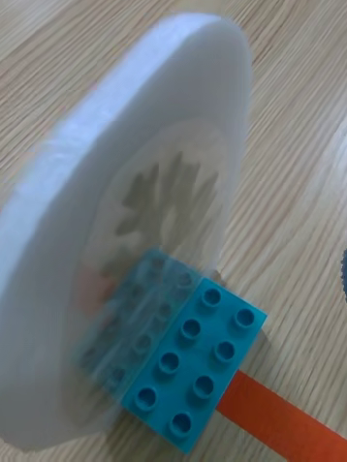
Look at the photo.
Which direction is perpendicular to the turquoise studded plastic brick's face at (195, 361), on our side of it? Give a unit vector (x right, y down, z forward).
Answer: [0.10, -0.39, -0.91]
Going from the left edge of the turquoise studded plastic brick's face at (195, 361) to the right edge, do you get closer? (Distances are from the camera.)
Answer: No
